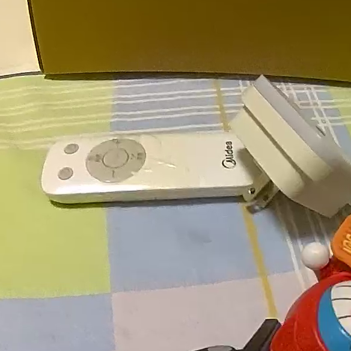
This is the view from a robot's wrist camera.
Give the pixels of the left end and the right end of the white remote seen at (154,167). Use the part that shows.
(41,173) and (269,164)
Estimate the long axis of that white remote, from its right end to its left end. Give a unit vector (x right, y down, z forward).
[-1.00, 0.03, 0.04]
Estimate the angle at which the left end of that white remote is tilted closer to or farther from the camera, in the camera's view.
5 degrees farther from the camera
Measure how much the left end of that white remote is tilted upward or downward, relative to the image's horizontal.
2 degrees downward
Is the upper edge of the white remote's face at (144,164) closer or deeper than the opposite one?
deeper
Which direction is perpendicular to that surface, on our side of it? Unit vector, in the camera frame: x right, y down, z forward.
[-0.05, -0.65, -0.76]
